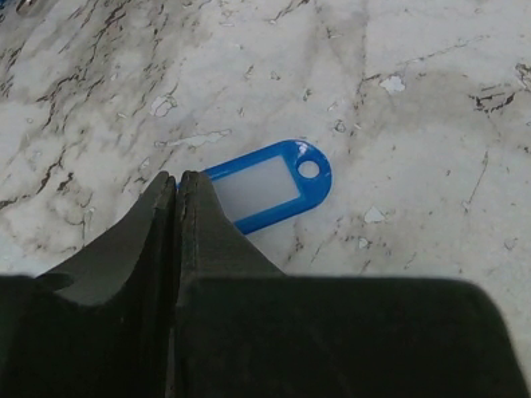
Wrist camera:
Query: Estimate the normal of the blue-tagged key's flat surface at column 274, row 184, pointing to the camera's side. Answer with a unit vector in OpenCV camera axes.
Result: [-0.01, -0.35, -0.94]
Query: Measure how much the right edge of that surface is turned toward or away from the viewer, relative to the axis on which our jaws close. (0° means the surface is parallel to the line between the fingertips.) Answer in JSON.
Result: {"direction": "toward", "degrees": 7}
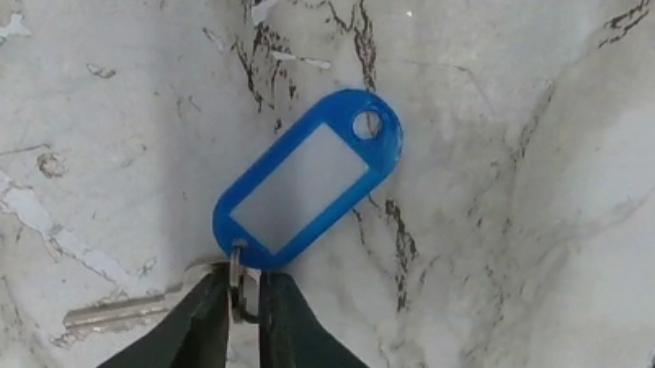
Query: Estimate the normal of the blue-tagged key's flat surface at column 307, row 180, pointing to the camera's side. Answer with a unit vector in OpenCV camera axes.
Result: [0.03, 0.40, -0.92]
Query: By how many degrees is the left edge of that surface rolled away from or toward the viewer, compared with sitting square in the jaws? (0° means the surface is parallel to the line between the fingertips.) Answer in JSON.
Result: {"direction": "away", "degrees": 3}
